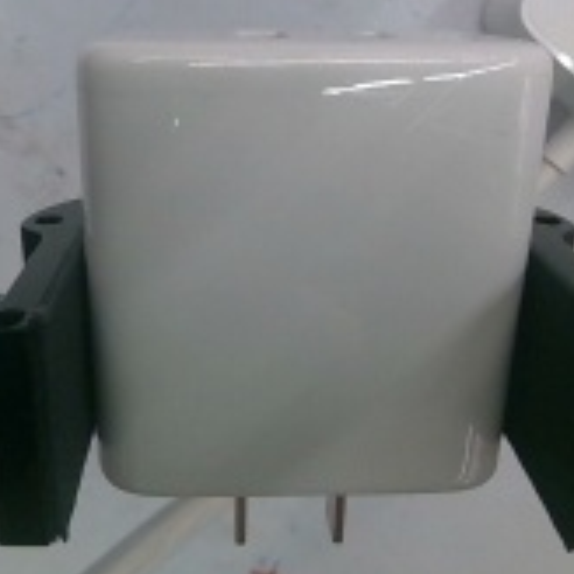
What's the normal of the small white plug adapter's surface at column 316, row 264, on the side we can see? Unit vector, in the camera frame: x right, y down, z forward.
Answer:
[0.08, 0.35, -0.93]
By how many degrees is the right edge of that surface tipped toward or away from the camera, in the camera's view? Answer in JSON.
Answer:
{"direction": "away", "degrees": 7}
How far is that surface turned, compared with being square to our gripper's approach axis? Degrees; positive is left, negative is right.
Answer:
0
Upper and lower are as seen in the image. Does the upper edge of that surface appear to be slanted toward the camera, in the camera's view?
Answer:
yes
